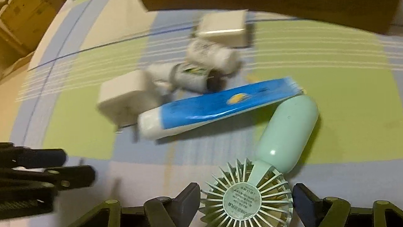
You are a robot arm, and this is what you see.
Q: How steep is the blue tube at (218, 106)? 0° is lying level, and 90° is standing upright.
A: 0 degrees
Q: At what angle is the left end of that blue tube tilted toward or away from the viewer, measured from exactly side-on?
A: 7 degrees away
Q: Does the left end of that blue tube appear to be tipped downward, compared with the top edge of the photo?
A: Yes
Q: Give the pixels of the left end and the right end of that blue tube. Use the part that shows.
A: (137, 132) and (300, 83)
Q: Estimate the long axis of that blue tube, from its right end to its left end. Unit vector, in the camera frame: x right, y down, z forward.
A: x=-0.94, y=0.28, z=0.19
